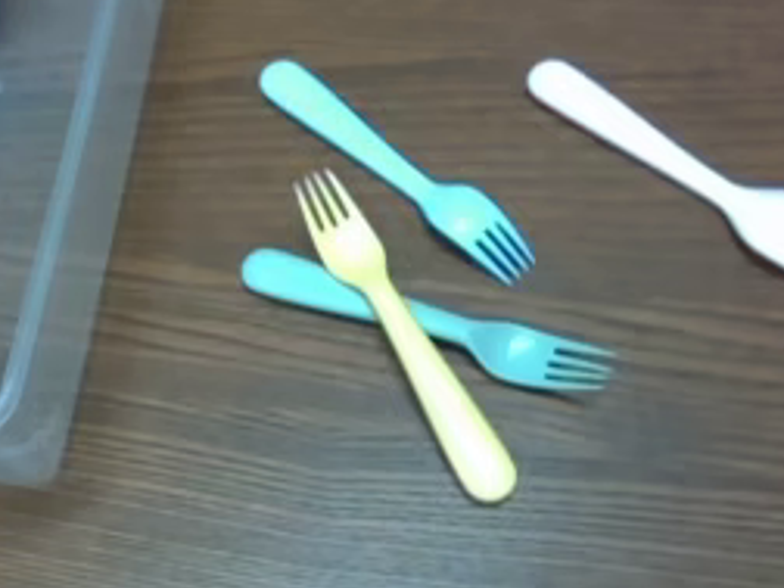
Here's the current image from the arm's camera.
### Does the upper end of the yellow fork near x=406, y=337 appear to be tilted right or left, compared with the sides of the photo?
left

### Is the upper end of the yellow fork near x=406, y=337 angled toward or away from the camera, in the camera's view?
away

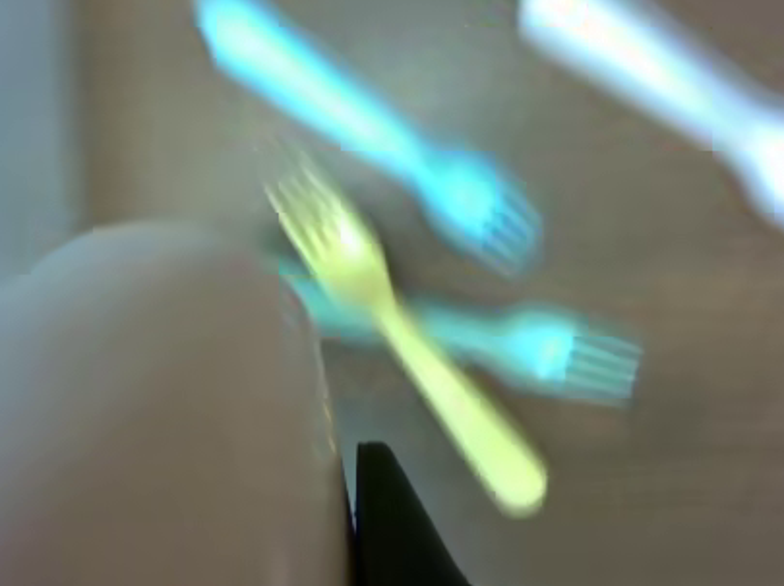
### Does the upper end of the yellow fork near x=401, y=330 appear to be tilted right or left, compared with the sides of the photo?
left

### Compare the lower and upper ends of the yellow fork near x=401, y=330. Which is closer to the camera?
upper

